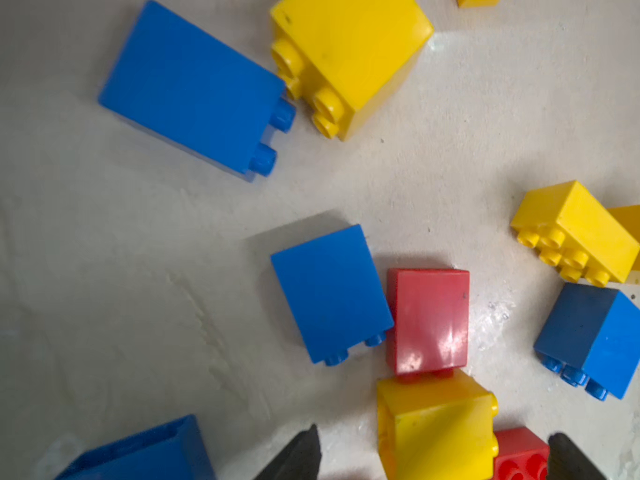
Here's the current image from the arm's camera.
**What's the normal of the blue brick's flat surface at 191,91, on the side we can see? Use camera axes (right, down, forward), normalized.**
(0.02, -0.02, -1.00)

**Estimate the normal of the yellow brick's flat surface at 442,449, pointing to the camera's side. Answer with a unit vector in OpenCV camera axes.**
(0.04, -0.03, -1.00)

